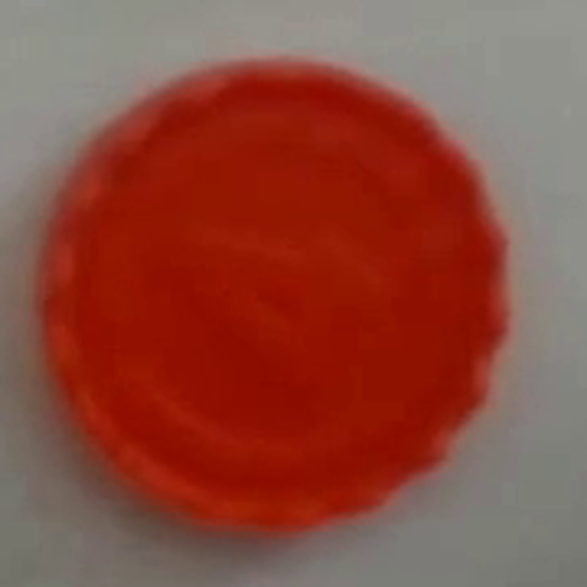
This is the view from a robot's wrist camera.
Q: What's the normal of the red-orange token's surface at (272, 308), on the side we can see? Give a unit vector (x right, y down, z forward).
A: (0.25, 0.13, -0.96)
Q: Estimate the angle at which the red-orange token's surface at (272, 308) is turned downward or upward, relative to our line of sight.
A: Downward by 8°.
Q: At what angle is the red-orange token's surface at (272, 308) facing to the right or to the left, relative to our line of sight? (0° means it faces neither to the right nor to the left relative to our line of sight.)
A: To the right by 14°.
